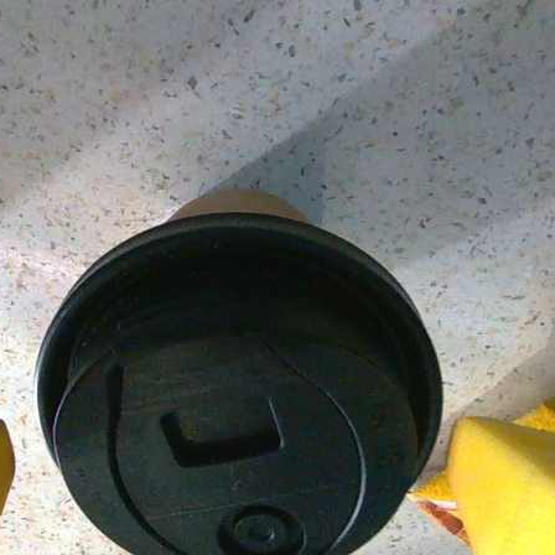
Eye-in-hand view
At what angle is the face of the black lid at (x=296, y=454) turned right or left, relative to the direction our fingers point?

left by 3 degrees

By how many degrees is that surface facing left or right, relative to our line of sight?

right by 5 degrees

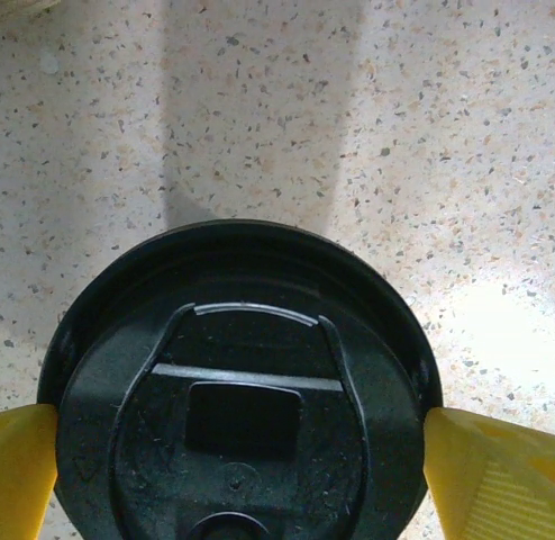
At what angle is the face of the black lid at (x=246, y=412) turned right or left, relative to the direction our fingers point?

0 degrees

